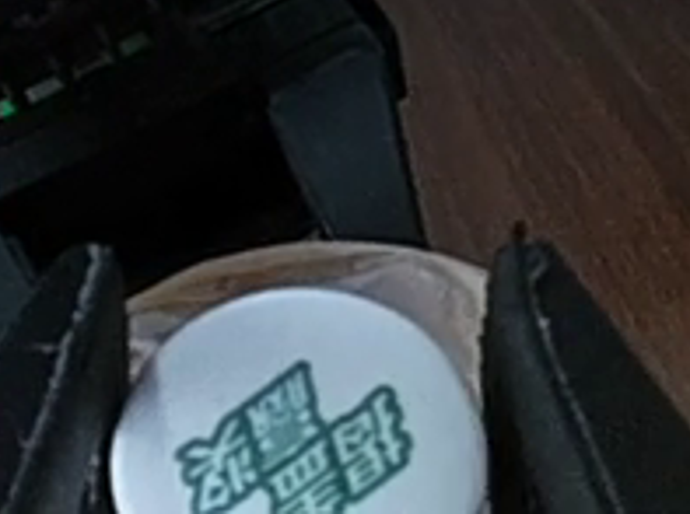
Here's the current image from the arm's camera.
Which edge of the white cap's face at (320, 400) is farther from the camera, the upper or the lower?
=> Upper.
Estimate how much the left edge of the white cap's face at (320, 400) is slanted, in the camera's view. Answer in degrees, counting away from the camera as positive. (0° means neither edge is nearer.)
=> 9
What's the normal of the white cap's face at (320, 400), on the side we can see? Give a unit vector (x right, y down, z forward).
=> [-0.14, -0.34, -0.93]
